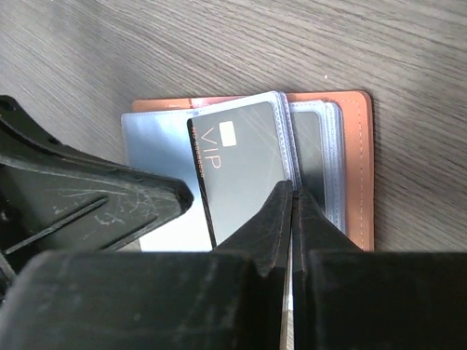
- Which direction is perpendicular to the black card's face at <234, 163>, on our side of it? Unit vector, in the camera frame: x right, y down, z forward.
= (-0.68, 0.28, -0.67)
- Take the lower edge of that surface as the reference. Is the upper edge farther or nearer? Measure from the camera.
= nearer
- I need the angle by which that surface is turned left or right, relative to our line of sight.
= 45° left
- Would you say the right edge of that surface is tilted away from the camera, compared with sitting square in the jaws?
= nope
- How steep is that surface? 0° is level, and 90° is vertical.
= 2°
